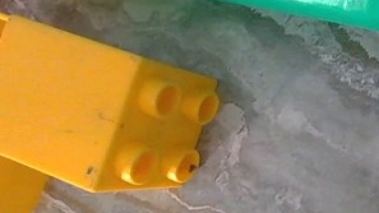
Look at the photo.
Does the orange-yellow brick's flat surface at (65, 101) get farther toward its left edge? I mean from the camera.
Yep
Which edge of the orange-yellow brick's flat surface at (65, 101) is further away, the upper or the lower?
The upper edge
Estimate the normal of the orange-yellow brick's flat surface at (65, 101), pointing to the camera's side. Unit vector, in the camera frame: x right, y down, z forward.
x=-0.53, y=-0.11, z=-0.84
